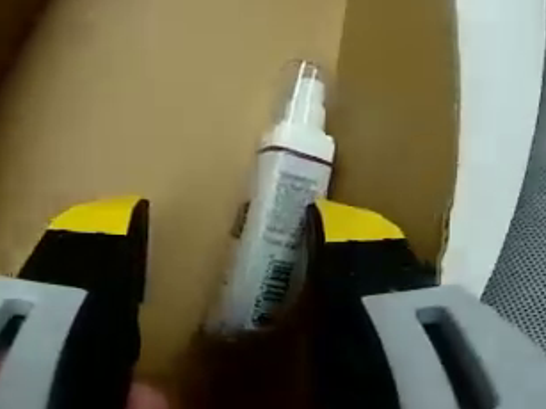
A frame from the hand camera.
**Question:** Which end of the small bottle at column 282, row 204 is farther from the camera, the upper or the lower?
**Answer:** The upper end.

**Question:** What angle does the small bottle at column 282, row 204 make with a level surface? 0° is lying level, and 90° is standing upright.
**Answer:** 1 degree.

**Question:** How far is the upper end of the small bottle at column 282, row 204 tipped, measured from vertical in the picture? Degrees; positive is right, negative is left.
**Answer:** 15

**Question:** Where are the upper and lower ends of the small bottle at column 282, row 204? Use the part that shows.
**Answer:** column 314, row 63 and column 240, row 339

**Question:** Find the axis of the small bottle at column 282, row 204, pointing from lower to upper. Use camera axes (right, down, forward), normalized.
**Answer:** x=0.25, y=-0.96, z=0.13

